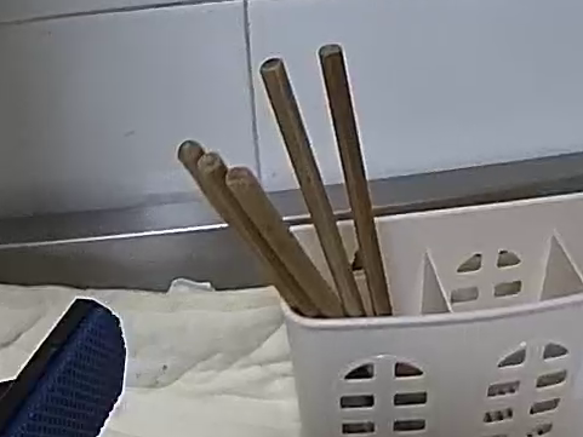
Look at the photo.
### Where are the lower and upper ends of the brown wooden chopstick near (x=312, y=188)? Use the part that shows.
(x=356, y=317) and (x=270, y=58)

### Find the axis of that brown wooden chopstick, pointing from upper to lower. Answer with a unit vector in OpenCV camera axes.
x=0.27, y=0.75, z=0.61

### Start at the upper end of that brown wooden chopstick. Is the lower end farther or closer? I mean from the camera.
Farther

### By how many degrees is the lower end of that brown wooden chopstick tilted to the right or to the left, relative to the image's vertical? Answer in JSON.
{"direction": "right", "degrees": 18}

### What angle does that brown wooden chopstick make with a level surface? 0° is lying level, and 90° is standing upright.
77 degrees

